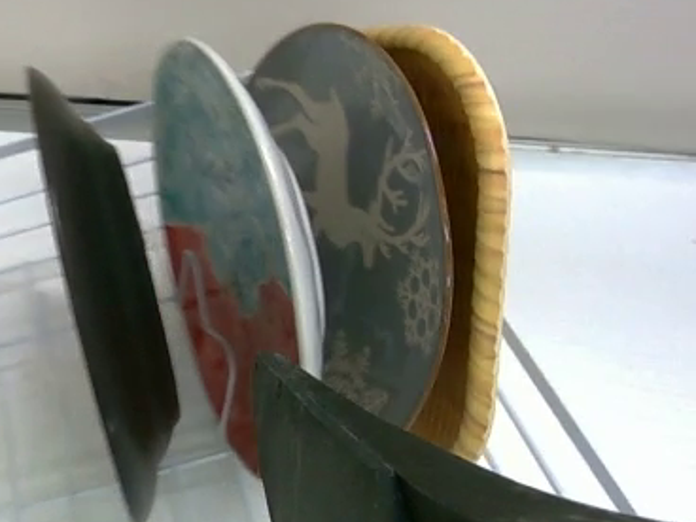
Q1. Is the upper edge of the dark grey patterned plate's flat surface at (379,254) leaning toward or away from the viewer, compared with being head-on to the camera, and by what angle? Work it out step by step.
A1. Normal (right, down, forward): x=-0.87, y=0.05, z=-0.50
Result: toward by 5°

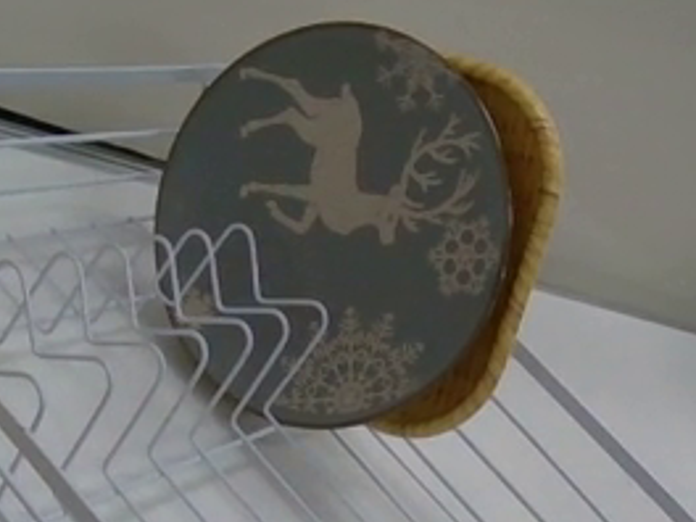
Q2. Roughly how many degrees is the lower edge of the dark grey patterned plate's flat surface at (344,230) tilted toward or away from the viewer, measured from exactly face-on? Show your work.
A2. Normal (right, down, forward): x=-0.40, y=-0.14, z=-0.91
Result: toward by 11°

